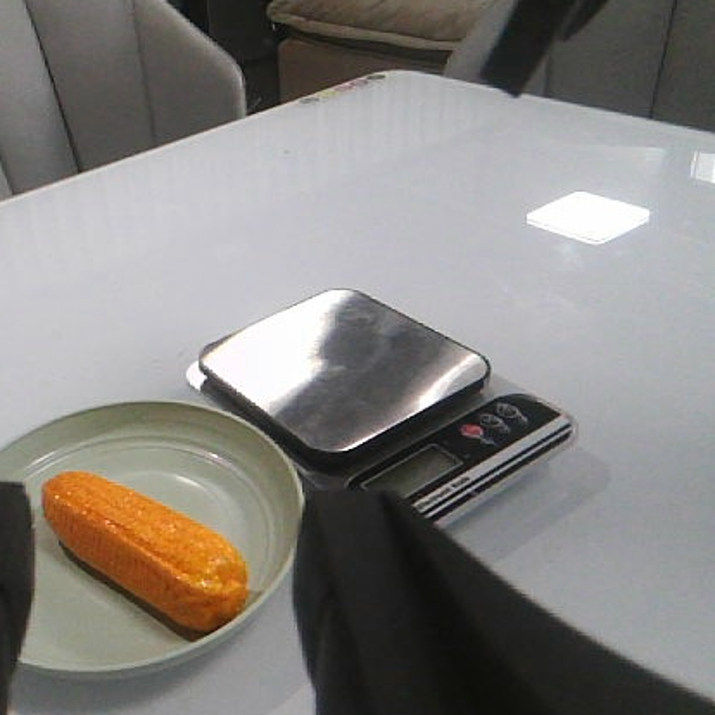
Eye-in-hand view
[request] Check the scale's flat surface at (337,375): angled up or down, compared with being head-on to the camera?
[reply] Up
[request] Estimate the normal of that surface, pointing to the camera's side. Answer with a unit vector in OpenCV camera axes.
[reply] [0.01, -0.82, -0.57]
